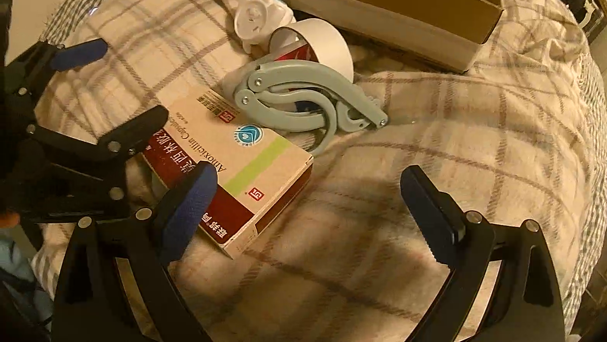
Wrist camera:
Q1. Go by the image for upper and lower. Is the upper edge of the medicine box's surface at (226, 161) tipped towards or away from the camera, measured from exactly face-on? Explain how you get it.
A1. Normal (right, down, forward): (-0.01, -0.47, -0.88)
Result: Away from the camera.

